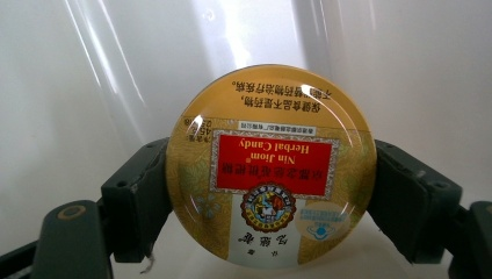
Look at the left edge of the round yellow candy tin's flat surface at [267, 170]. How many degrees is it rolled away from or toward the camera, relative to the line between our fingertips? 0 degrees
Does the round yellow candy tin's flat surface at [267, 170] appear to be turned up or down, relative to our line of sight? down
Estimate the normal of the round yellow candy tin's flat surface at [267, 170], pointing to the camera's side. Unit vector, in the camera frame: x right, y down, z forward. (0.01, 0.17, -0.99)
